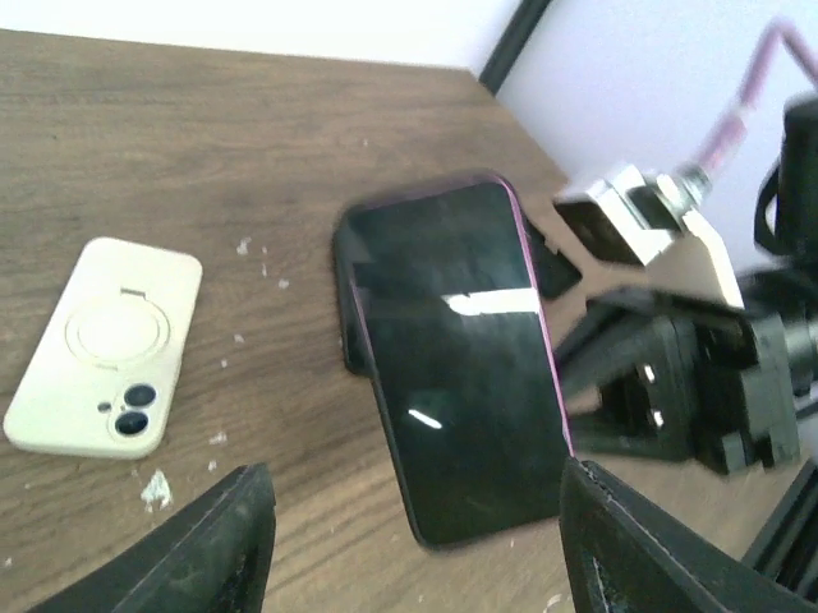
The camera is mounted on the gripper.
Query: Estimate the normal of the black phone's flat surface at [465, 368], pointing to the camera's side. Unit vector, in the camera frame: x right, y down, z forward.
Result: (0.07, 0.08, -0.99)
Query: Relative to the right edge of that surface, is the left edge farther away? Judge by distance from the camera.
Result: no
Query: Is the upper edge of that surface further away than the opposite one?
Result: no
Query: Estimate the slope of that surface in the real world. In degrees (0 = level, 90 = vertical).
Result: 47°
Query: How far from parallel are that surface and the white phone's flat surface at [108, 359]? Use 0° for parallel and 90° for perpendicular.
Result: 47°
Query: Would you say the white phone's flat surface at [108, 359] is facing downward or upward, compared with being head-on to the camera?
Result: up
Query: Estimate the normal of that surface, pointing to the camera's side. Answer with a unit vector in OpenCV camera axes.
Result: (0.39, -0.59, -0.71)
